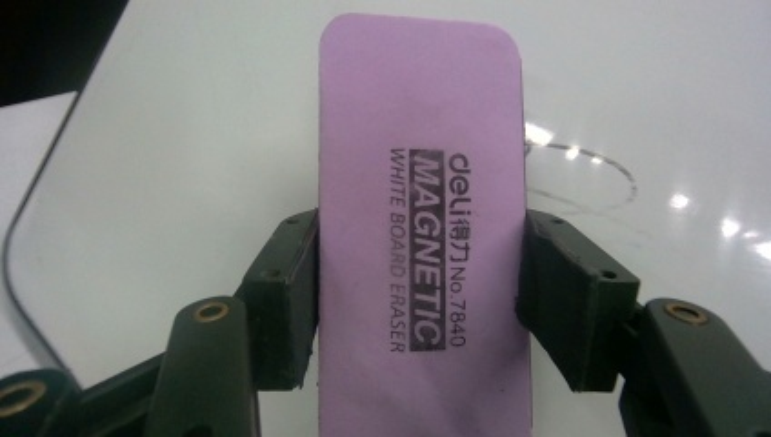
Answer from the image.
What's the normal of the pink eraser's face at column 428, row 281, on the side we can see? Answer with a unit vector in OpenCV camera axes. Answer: (0.12, -0.03, -0.99)
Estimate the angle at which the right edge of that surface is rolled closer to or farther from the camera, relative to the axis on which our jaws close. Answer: Farther from the camera by 6°
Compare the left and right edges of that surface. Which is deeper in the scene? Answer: The right edge
